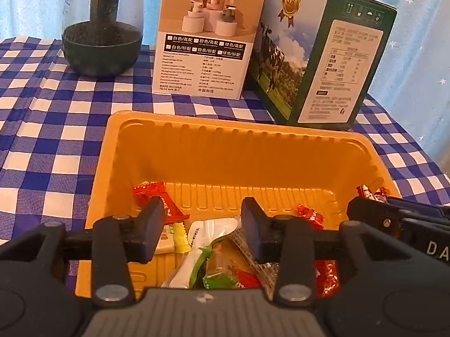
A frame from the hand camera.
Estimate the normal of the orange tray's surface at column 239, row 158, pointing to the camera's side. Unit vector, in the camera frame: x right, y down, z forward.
x=0.16, y=0.55, z=-0.82
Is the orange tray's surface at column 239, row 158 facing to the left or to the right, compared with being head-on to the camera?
Right
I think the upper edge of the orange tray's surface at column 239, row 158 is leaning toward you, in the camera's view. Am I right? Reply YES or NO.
YES
